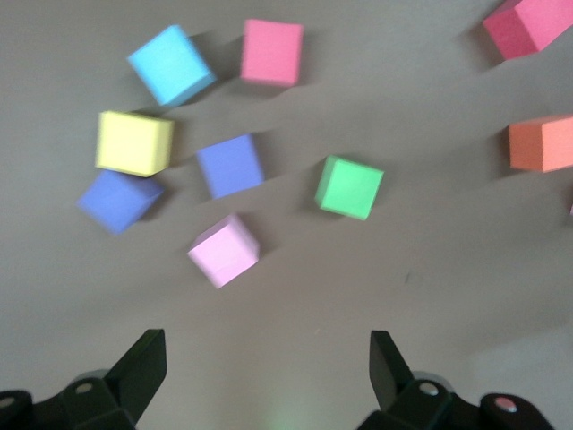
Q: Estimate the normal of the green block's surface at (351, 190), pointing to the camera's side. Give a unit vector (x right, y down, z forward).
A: x=0.05, y=0.25, z=-0.97
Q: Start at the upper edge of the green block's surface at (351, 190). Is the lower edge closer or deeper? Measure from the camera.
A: Deeper.
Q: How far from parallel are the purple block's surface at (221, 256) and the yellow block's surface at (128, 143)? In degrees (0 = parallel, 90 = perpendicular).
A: 1 deg.
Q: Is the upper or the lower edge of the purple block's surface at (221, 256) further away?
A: Lower.
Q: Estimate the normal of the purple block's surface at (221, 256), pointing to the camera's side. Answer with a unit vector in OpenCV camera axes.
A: x=0.06, y=0.25, z=-0.97
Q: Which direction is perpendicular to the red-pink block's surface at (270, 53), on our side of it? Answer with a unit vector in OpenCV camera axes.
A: x=0.03, y=0.25, z=-0.97
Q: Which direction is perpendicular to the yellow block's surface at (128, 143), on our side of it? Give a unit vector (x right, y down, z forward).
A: x=0.06, y=0.27, z=-0.96
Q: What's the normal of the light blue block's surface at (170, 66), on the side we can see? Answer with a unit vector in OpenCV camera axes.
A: x=0.04, y=0.25, z=-0.97
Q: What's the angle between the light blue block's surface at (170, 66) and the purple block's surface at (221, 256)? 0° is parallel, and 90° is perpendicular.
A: 1 deg.
